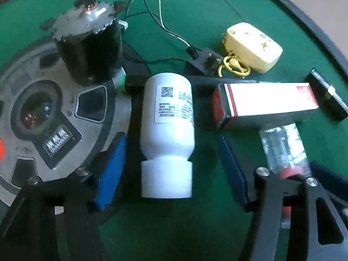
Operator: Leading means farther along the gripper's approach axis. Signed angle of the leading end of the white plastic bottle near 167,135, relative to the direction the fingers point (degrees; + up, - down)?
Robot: 49
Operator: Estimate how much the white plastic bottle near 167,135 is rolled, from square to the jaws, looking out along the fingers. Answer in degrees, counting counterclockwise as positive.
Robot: 0
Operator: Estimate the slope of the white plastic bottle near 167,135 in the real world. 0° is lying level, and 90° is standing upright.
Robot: 8 degrees
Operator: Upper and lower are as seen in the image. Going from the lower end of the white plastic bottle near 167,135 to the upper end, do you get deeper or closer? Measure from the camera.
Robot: deeper
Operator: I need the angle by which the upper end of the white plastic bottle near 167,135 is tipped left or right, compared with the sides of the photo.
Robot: 1 degree right
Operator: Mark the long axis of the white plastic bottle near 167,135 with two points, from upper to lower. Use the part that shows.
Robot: 168,72 and 167,198
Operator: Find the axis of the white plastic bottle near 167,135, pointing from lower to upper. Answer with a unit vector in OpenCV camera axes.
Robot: x=0.00, y=-0.97, z=0.24
